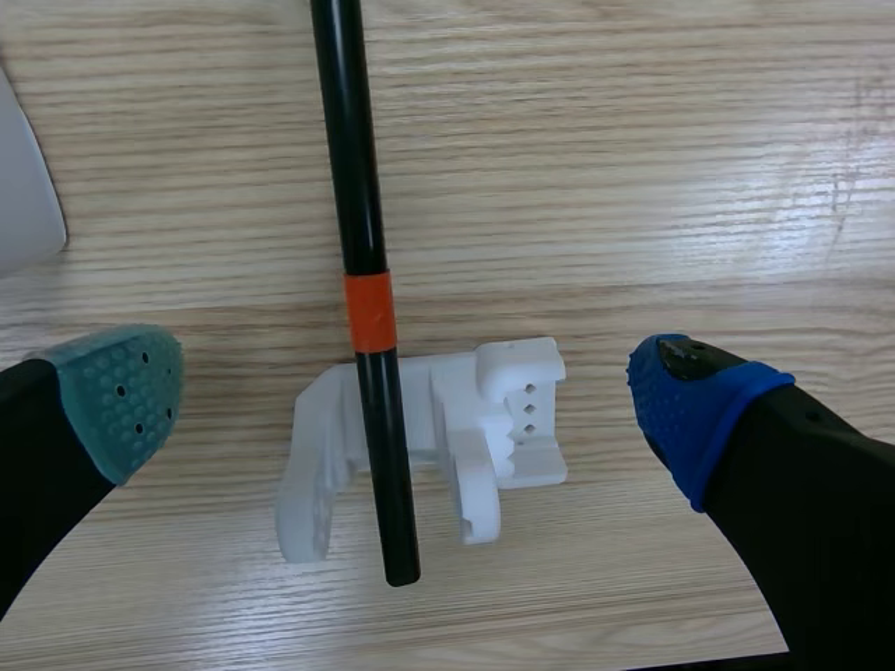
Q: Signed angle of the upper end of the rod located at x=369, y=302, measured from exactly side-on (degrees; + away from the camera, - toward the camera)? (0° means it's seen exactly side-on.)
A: -21
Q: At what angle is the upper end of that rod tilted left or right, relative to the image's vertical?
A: 7° left.
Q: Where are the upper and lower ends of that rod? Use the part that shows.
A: x=333, y=0 and x=405, y=584
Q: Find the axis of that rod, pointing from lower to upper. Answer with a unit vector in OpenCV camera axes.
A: [-0.07, -0.94, -0.34]
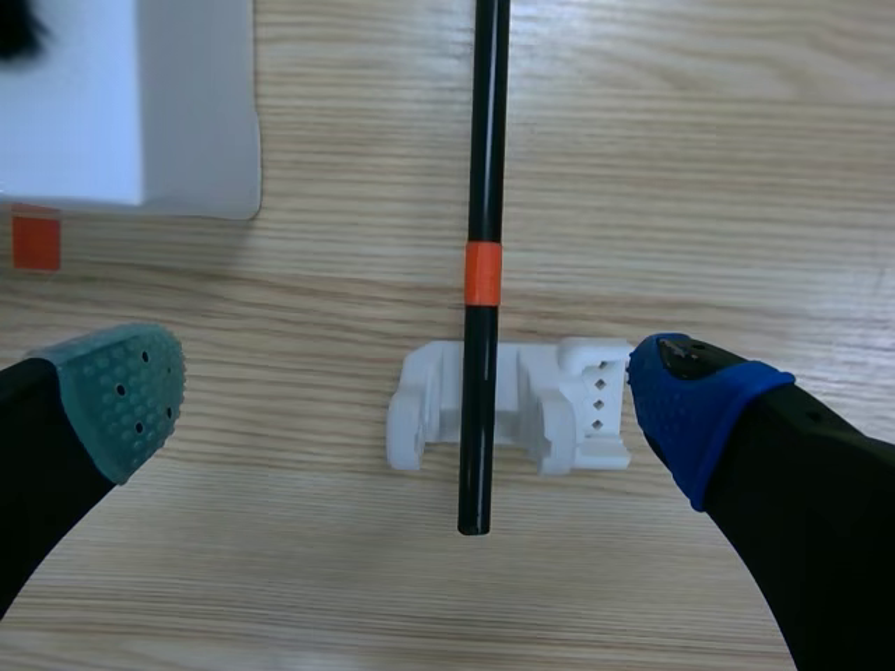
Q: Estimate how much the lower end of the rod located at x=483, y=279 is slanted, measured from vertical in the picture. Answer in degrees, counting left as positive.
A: 2
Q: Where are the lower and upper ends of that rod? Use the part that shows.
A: x=473, y=535 and x=492, y=0
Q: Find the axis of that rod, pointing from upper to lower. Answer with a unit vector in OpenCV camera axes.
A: [-0.03, 1.00, 0.09]
